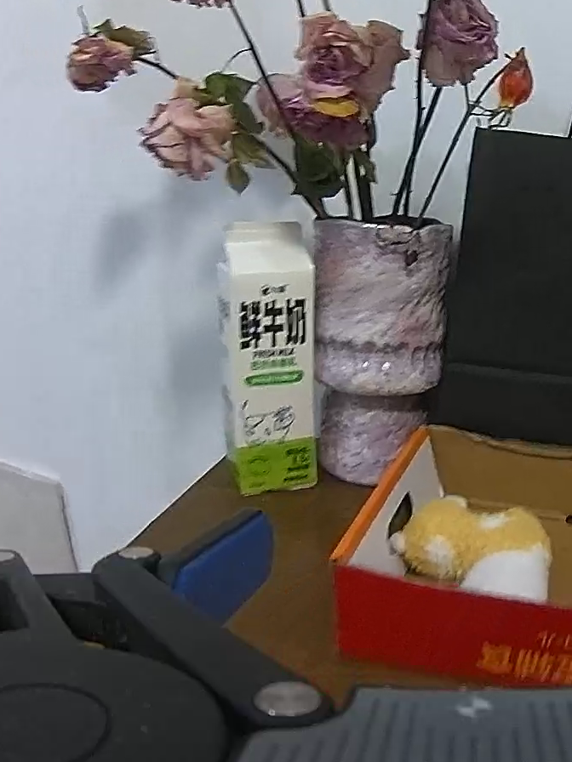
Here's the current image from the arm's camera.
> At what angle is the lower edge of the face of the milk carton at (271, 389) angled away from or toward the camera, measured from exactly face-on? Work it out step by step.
Normal (right, down, forward): x=0.25, y=0.28, z=-0.93
Result: 18 degrees away
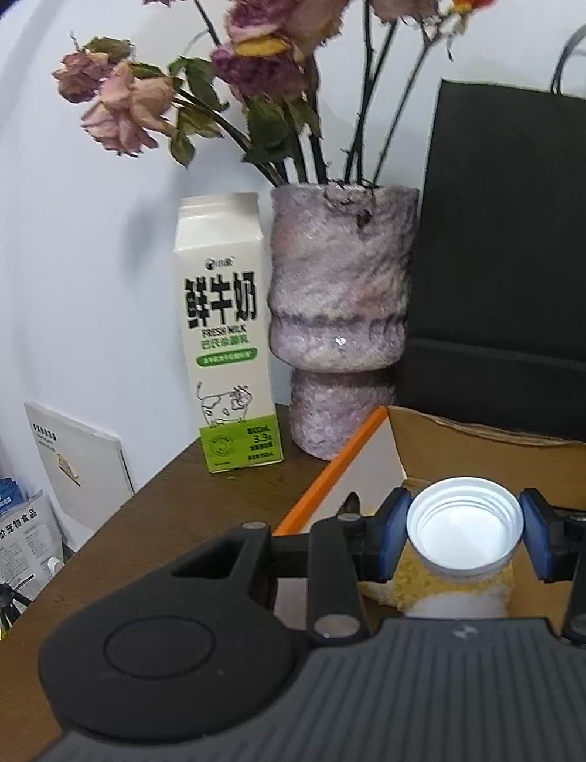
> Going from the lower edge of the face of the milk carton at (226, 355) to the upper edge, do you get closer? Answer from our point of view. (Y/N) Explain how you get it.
Normal (right, down, forward): x=0.15, y=0.37, z=-0.92
Result: Y
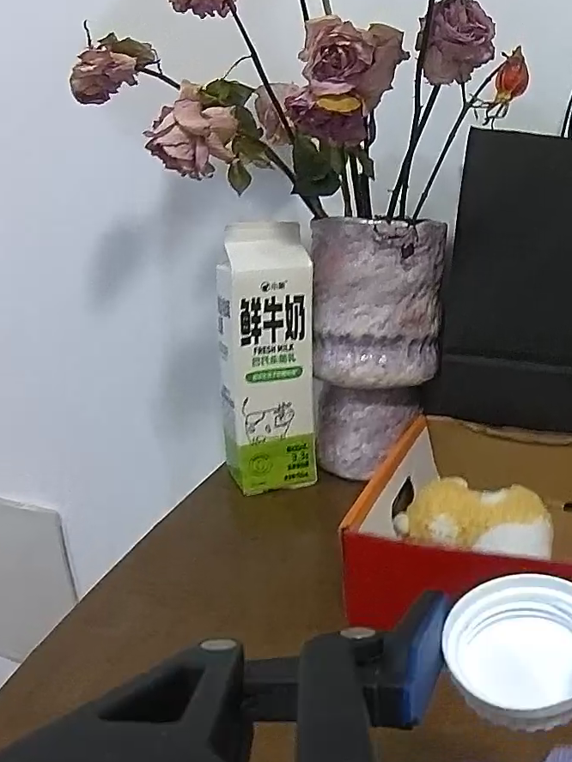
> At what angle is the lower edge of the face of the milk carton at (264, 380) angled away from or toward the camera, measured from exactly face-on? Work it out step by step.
Normal (right, down, forward): x=0.27, y=0.22, z=-0.94
Result: 13 degrees away
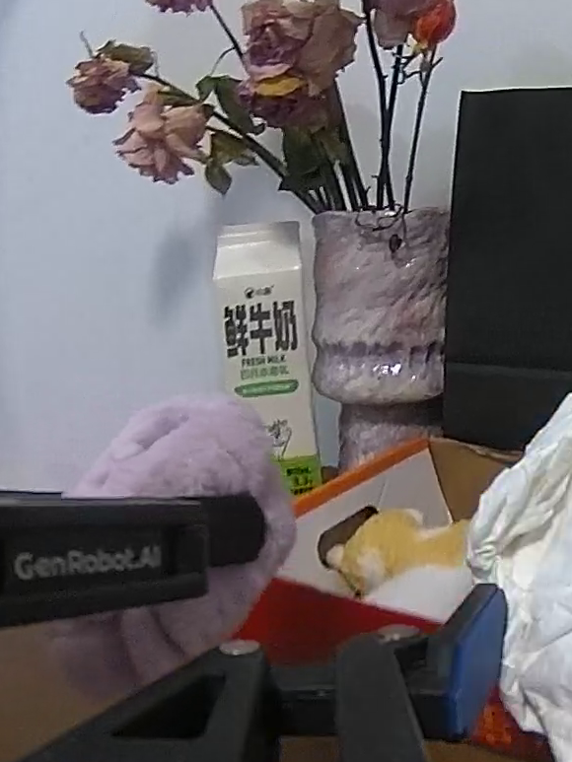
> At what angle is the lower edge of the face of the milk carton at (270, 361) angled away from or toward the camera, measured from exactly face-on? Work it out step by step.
Normal (right, down, forward): x=-0.04, y=0.18, z=-0.98
Result: 9 degrees away
